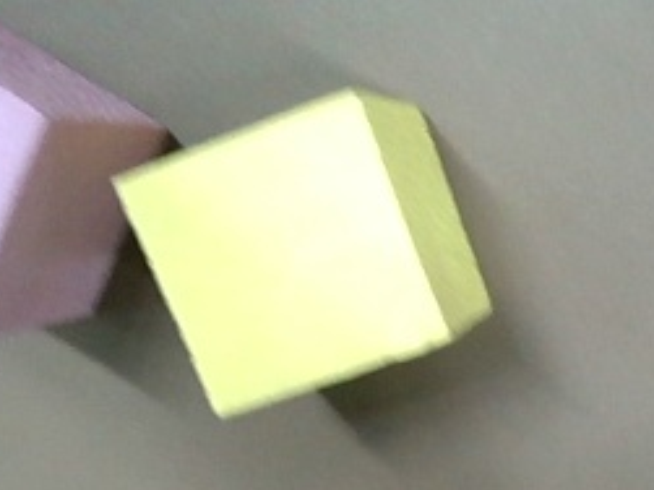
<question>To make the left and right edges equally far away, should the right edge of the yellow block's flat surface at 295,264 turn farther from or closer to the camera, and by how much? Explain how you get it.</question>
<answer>Normal (right, down, forward): x=-0.33, y=0.08, z=-0.94
Result: Turn it 21° farther from the camera.</answer>
